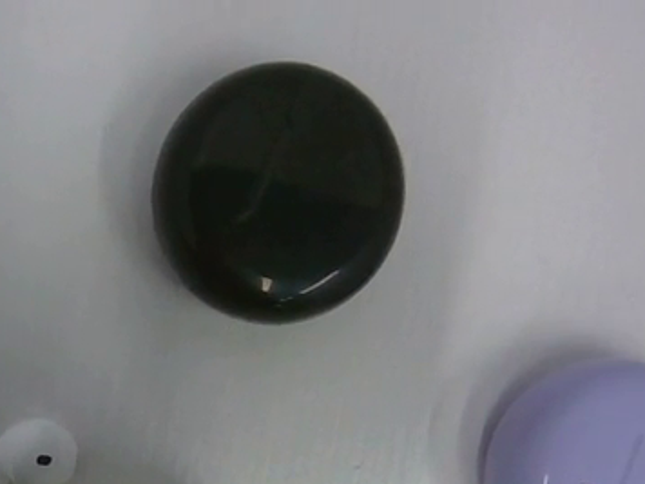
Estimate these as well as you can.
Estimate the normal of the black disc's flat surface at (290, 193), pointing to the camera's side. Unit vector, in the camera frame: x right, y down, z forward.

(0.37, -0.15, -0.91)

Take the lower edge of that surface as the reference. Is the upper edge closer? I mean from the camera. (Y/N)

N

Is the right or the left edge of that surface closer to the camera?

The left edge.

